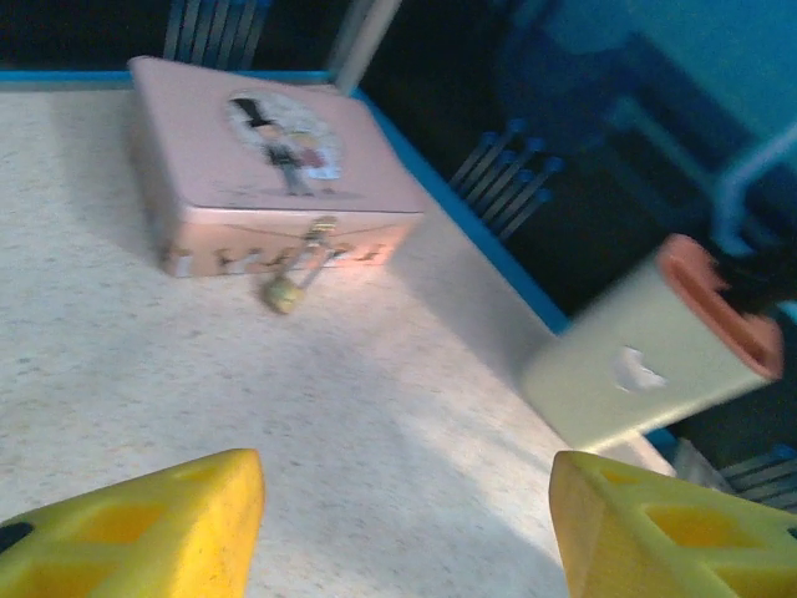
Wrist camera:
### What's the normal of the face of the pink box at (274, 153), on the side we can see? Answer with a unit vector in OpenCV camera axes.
[0.49, -0.55, -0.67]

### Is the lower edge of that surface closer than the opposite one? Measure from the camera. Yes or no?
Yes.

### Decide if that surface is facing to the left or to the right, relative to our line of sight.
To the right.

